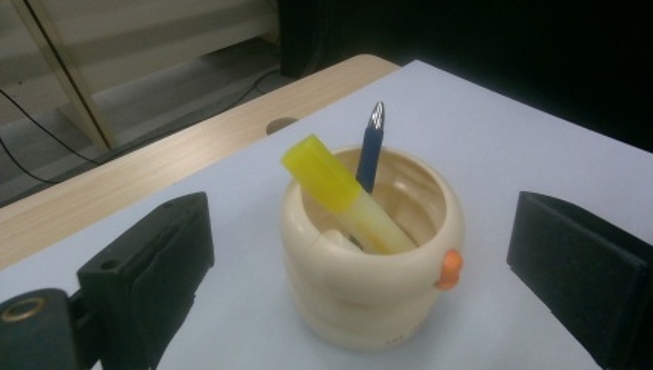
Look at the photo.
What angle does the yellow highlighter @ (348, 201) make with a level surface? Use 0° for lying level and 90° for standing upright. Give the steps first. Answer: Ends: right (404, 257); left (293, 146)
Axis, left to right (right, down, forward): x=0.67, y=0.66, z=0.34
Up: x=0.03, y=-0.70, z=-0.71
Result: 44 deg.
